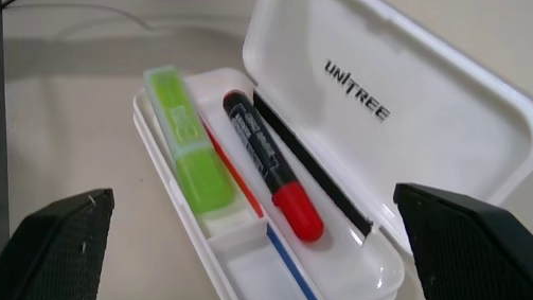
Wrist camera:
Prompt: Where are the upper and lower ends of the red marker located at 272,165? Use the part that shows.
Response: 228,93 and 316,239

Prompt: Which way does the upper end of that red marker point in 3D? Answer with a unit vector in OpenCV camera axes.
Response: (-0.40, -0.66, 0.63)

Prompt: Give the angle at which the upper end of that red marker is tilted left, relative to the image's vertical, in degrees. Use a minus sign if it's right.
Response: 31

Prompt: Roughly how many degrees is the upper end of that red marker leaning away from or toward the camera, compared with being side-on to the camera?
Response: Away by 39°.

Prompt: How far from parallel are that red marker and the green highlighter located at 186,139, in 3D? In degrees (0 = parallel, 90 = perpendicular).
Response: 9°.

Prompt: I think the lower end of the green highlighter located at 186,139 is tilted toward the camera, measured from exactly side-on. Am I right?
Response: Yes.

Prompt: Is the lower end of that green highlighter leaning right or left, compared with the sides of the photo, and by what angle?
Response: Right by 23°.

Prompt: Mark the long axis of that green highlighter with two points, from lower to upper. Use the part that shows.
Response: 216,209 and 156,67

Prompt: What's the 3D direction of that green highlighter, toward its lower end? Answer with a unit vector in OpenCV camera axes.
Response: (0.41, 0.76, -0.51)

